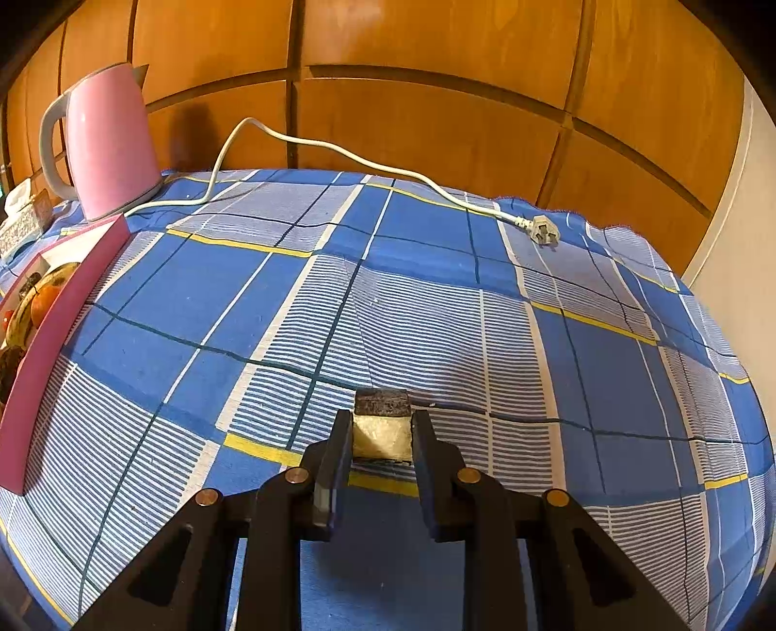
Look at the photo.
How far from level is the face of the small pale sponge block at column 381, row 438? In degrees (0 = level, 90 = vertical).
39°.
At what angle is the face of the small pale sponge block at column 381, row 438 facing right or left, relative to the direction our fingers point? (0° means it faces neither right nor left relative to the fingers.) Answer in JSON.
{"direction": "right", "degrees": 1}
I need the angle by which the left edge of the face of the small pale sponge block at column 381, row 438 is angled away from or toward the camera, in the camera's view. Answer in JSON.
{"direction": "toward", "degrees": 1}
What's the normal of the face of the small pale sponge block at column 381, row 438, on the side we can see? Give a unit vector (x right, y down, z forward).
(0.03, -0.11, -0.99)
